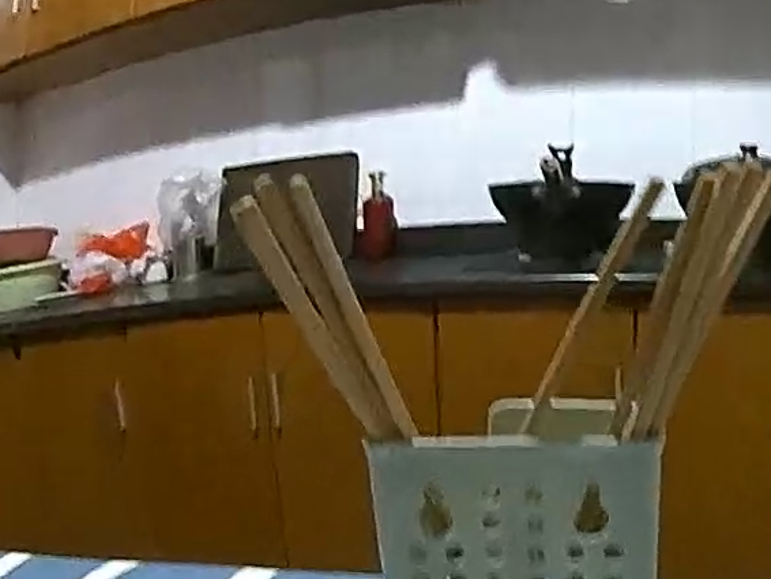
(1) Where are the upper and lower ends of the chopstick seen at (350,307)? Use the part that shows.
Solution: (295,174) and (411,440)
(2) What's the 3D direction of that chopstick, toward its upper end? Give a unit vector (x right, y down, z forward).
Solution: (-0.38, -0.88, -0.29)
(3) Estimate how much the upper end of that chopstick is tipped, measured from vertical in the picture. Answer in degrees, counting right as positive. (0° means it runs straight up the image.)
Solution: -24
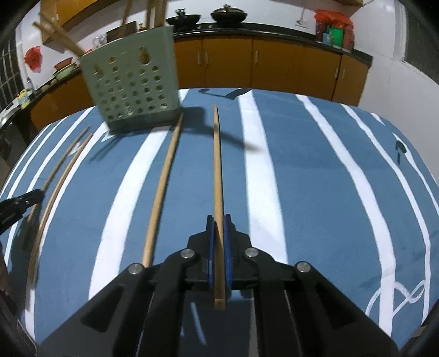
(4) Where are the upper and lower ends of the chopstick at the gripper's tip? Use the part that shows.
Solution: (215,104) and (221,309)
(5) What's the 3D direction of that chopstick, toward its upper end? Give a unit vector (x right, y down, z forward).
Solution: (-0.03, -0.74, 0.67)
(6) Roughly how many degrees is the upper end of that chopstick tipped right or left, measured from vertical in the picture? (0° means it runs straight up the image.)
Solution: 2° left
